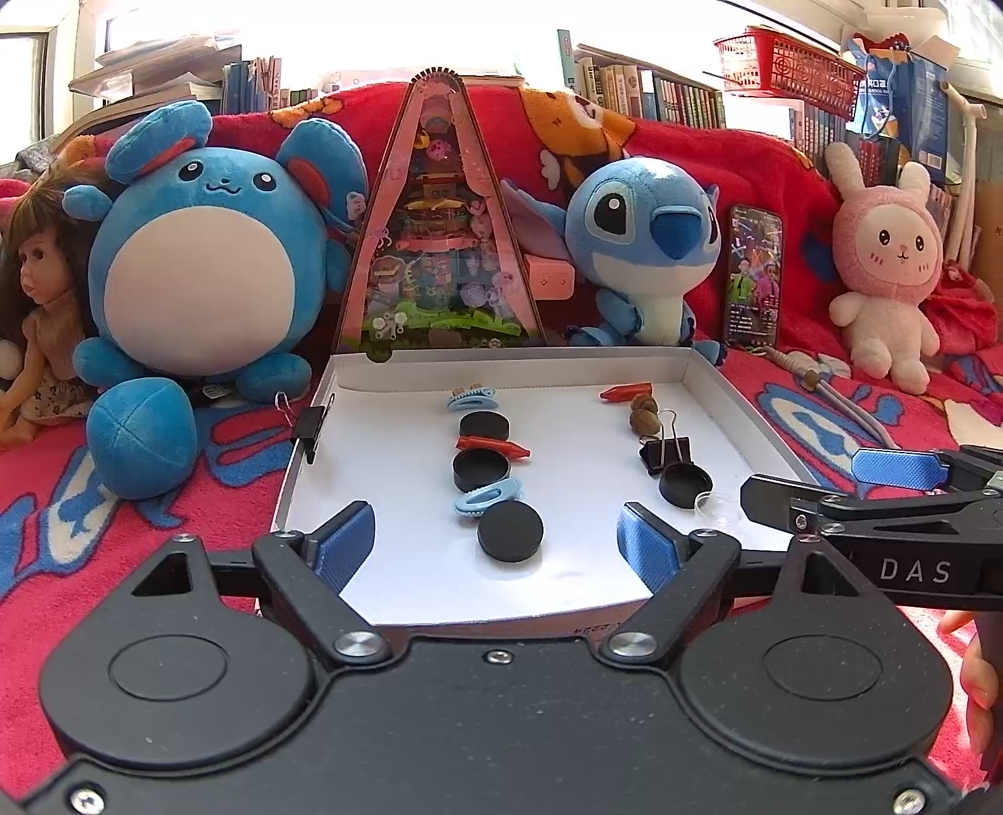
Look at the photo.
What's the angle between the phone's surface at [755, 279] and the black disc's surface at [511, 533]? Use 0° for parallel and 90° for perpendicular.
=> 56°
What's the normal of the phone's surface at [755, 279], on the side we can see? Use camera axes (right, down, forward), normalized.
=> x=0.03, y=0.22, z=-0.98
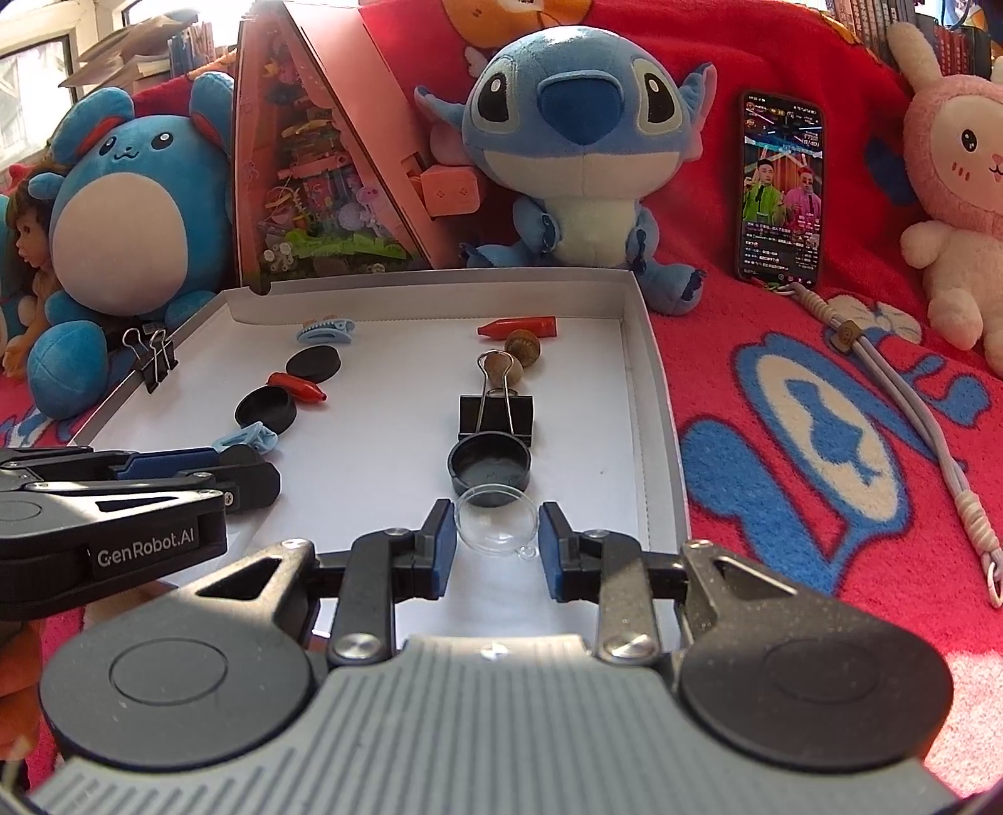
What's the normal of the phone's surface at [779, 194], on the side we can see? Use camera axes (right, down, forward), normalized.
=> x=-0.27, y=0.34, z=-0.90
